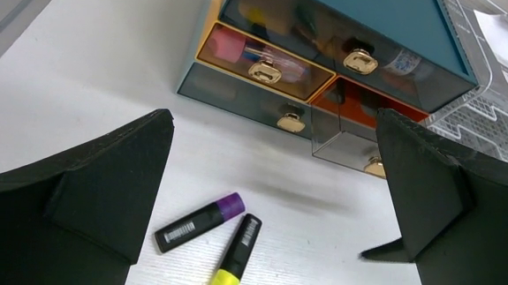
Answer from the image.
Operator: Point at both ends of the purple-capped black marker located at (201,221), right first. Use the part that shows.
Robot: (241,200) and (158,243)
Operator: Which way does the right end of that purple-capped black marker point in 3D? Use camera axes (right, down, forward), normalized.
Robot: [0.78, -0.31, 0.54]
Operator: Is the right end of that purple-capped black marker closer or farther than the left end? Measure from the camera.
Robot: Farther.
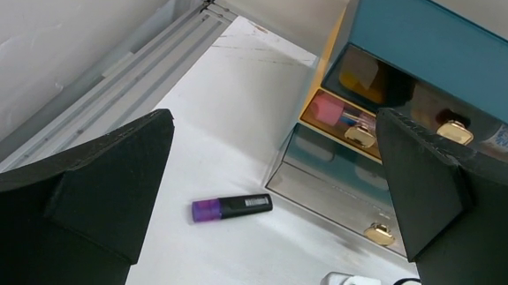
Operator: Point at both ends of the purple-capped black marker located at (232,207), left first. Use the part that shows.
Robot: (191,213) and (272,201)
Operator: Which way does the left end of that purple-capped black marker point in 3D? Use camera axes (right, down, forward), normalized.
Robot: [-0.91, 0.04, -0.40]
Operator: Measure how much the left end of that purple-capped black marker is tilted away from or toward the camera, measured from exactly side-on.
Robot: Toward the camera by 20°.
